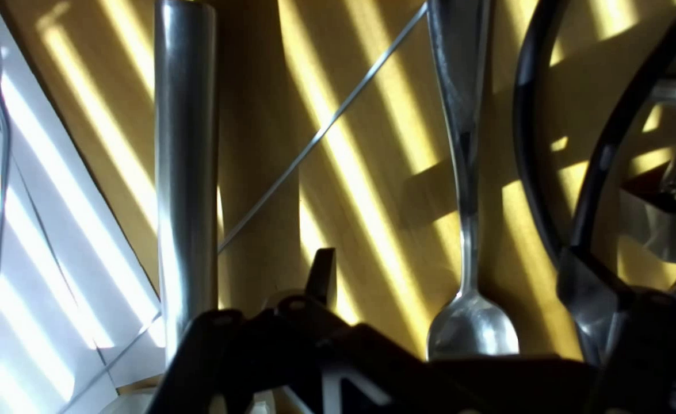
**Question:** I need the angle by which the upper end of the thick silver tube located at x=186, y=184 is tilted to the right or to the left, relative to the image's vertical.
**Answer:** 0°

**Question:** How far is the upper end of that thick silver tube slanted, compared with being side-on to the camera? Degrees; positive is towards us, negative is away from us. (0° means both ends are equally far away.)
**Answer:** 7

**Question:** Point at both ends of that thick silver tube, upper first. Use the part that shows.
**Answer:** x=184, y=0 and x=187, y=361

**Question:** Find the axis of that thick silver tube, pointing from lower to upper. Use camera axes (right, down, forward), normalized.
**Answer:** (0.05, -0.99, -0.15)

